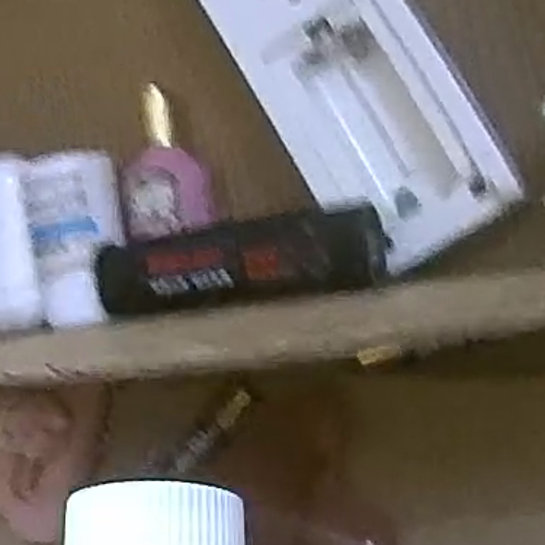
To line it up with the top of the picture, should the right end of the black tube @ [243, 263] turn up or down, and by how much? Turn it down by 9°
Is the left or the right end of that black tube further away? The left end
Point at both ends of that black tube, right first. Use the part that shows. [391, 241] and [95, 287]
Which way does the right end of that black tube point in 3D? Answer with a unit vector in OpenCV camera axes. (0.86, -0.13, -0.50)
